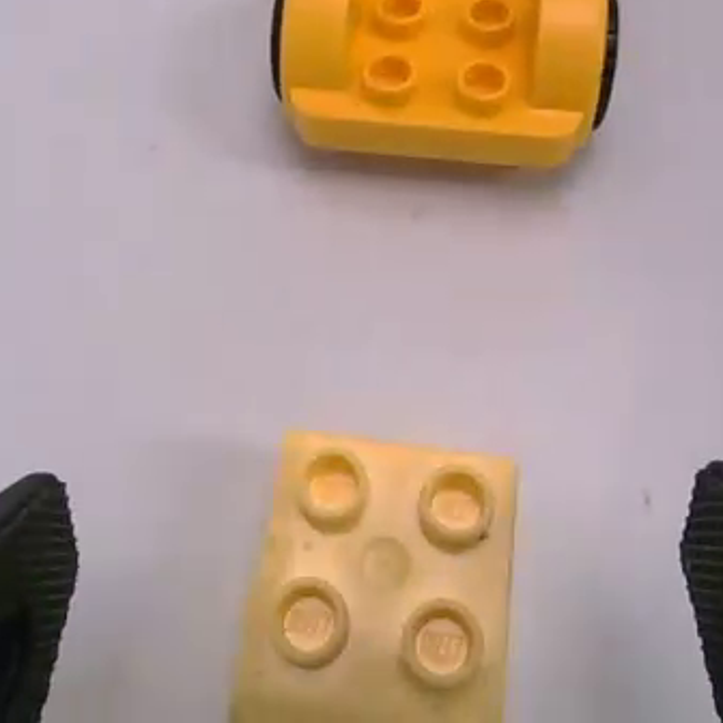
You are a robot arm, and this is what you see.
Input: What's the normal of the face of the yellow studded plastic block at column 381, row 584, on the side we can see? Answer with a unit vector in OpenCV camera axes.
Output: [-0.06, -0.36, -0.93]
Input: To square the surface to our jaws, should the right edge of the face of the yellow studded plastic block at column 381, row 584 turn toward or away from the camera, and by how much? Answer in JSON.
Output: {"turn": "away", "degrees": 2}
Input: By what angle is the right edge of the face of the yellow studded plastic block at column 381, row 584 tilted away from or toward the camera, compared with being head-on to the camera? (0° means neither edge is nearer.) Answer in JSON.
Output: {"direction": "toward", "degrees": 2}
